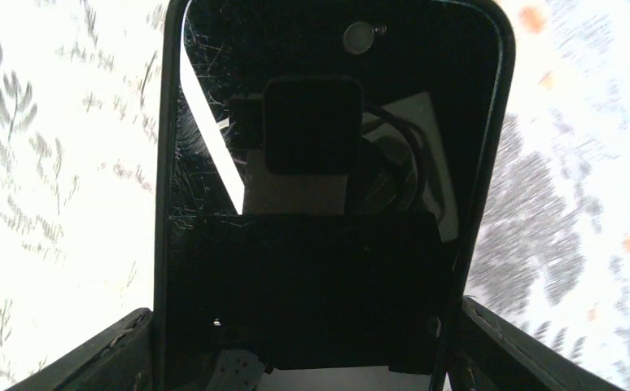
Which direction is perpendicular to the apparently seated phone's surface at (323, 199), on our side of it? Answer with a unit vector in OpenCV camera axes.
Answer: (0.09, 0.17, -0.98)
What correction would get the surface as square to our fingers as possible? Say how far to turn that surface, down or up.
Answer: Turn it down by 15 degrees.
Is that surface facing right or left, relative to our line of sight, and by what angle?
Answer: Right by 7 degrees.
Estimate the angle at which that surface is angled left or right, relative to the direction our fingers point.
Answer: Right by 4 degrees.
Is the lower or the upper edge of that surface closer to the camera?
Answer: The upper edge.
